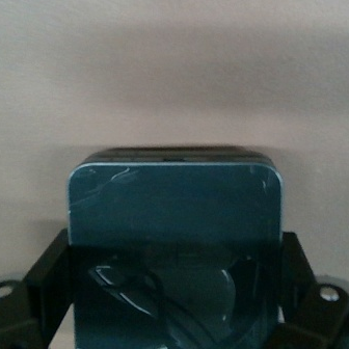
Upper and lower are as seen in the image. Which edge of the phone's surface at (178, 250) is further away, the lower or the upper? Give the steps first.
Normal (right, down, forward): x=-0.07, y=0.27, z=-0.96
Result: the lower edge

